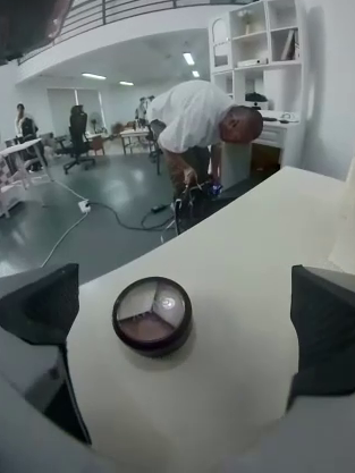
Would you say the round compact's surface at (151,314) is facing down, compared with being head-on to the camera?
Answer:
no
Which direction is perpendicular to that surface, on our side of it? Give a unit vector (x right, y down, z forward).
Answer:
(-0.04, -0.71, -0.71)
